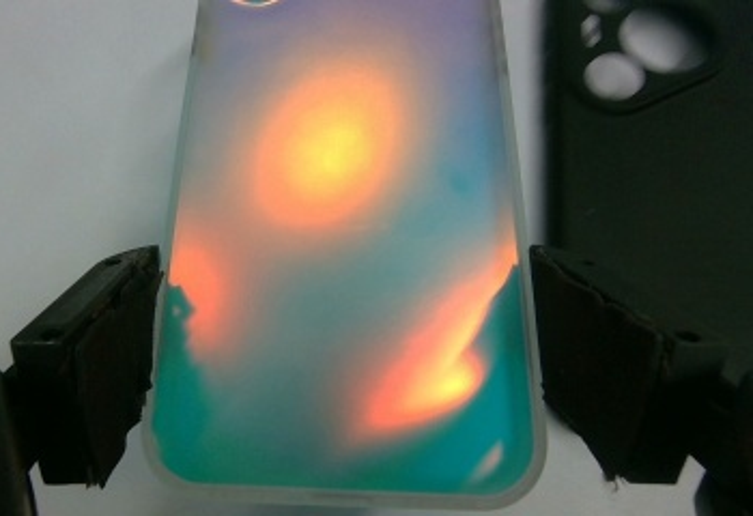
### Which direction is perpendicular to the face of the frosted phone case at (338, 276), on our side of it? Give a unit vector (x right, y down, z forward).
[0.08, -0.26, -0.96]

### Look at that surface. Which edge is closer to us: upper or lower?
Lower

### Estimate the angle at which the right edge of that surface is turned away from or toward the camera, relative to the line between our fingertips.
Toward by 5 deg

